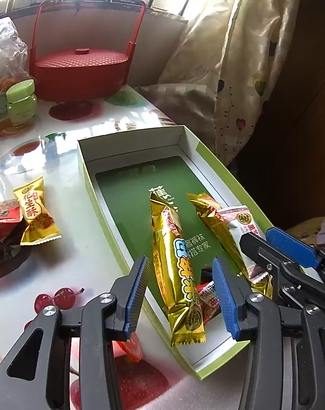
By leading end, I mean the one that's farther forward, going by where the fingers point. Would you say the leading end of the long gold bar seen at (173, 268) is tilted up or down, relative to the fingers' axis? up
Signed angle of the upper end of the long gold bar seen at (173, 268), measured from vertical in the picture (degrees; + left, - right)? 12
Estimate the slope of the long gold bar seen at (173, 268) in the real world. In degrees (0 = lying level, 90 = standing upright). 8°
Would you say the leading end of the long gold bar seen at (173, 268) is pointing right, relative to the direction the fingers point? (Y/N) N
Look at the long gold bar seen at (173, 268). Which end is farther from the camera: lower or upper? upper
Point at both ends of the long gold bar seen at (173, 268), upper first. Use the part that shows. (158, 190) and (190, 345)
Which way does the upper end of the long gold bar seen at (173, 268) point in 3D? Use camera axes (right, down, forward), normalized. x=-0.14, y=-0.73, z=0.67
